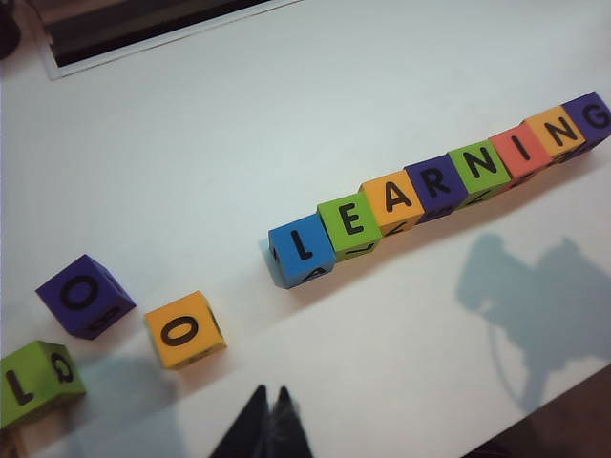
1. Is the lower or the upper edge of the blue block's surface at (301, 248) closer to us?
the lower edge
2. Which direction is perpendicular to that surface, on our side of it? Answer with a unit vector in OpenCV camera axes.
[0.05, -0.32, -0.94]
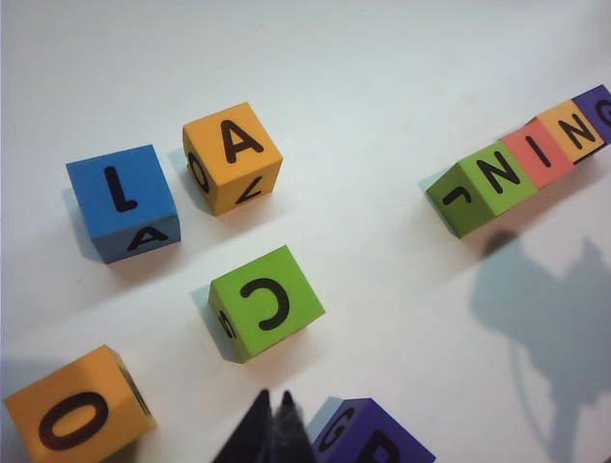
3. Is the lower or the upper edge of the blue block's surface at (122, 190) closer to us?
the lower edge
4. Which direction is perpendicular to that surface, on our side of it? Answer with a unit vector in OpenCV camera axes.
[0.23, -0.34, -0.91]
